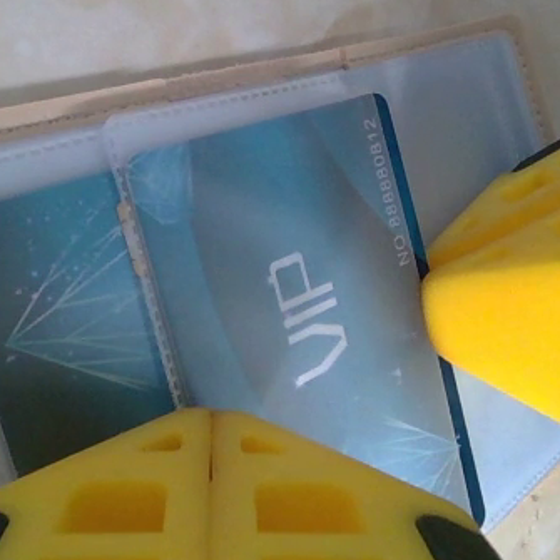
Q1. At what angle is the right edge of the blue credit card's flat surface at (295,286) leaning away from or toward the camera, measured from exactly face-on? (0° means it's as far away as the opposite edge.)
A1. 37° away

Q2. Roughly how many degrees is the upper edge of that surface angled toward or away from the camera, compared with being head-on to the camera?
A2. 2° away

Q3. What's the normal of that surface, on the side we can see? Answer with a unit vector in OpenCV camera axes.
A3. (0.59, -0.03, -0.81)

